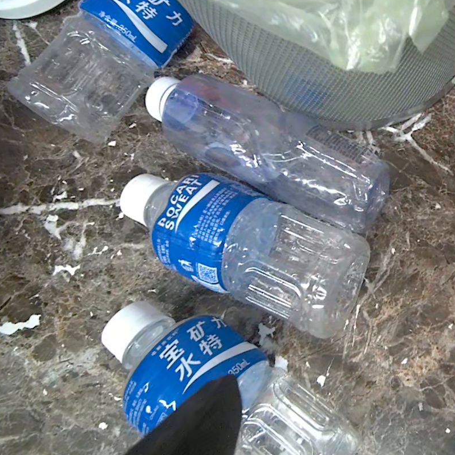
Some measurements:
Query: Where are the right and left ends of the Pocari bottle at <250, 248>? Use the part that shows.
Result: <357, 299> and <123, 188>
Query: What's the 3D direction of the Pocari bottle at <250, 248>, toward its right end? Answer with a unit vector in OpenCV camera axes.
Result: (0.78, 0.39, -0.49)
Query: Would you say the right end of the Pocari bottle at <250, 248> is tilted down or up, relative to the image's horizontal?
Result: down
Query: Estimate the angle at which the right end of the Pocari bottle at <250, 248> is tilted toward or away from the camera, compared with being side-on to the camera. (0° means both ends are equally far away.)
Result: toward by 28 degrees
